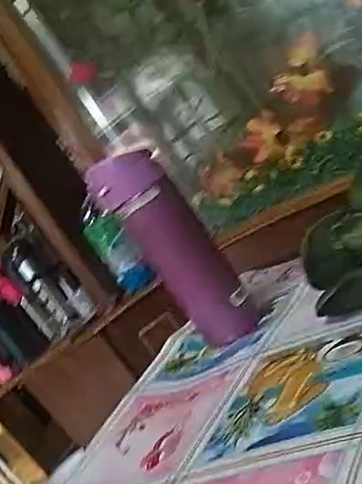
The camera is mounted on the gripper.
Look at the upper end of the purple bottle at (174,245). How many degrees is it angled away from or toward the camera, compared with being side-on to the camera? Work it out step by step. Ends: upper (111,152); lower (237,341)
Axis, lower to upper (right, down, forward): x=-0.55, y=-0.83, z=-0.07
Result: 4 degrees toward the camera
